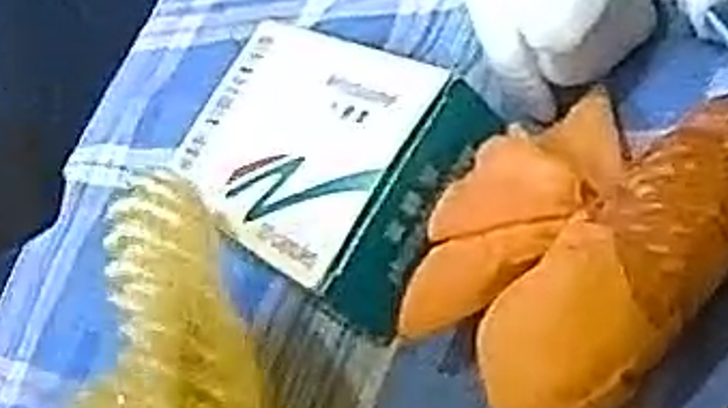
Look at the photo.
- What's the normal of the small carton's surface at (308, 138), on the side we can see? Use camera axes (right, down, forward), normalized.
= (-0.68, -0.52, -0.52)
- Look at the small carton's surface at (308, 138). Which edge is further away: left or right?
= Left
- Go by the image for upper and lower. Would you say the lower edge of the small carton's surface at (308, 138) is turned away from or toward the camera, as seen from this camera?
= Toward
